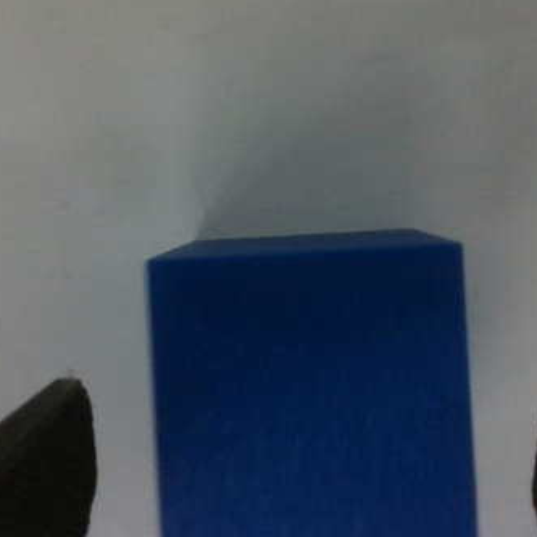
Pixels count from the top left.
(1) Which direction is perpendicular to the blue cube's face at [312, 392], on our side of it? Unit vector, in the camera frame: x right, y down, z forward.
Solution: [0.02, 0.04, -1.00]
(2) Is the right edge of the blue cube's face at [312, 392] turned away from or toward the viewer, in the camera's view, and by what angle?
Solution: 5 degrees away from the viewer.
